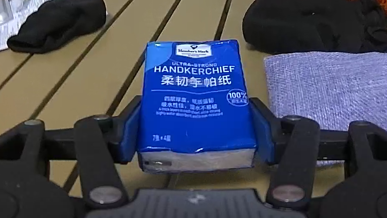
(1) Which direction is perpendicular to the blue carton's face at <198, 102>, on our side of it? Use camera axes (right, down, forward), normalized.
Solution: (0.02, -0.58, -0.81)
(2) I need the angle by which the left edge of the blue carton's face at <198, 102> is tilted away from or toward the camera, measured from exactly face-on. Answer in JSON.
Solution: {"direction": "toward", "degrees": 2}
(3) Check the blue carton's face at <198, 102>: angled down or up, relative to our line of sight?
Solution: up
